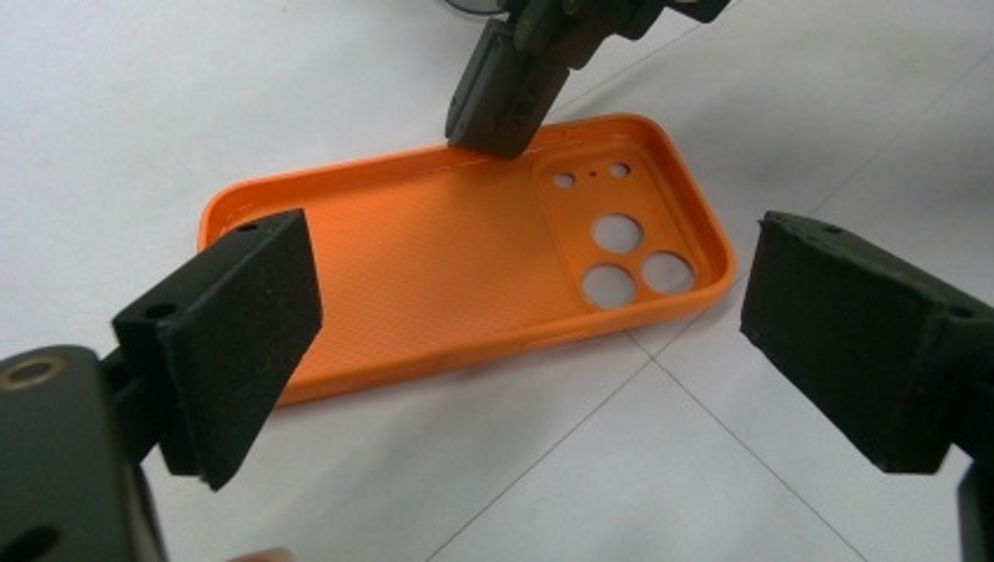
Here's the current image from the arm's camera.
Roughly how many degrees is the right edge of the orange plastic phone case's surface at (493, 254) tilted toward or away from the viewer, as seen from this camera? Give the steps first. Normal (right, down, forward): x=0.02, y=-0.50, z=-0.87
Result: away by 1 degree
